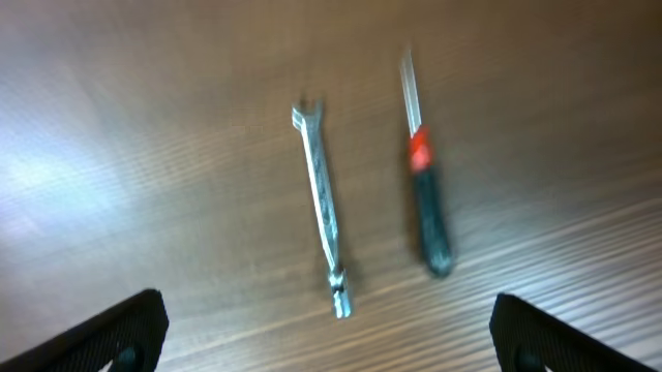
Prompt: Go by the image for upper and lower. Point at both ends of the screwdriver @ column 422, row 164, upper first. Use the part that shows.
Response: column 404, row 51 and column 440, row 277

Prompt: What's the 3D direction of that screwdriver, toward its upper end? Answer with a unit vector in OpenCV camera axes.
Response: x=-0.18, y=-0.98, z=-0.08

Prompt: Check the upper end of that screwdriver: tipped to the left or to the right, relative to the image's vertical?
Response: left

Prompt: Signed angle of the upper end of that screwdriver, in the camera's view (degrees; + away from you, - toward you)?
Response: -4

